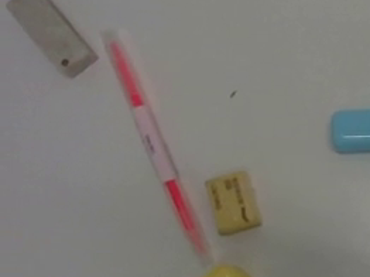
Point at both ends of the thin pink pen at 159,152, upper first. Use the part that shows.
108,31 and 206,262
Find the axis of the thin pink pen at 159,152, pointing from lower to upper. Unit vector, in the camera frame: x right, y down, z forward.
x=-0.33, y=-0.87, z=0.36
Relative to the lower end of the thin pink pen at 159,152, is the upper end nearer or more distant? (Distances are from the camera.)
more distant
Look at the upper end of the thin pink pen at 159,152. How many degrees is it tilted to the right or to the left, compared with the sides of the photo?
23° left
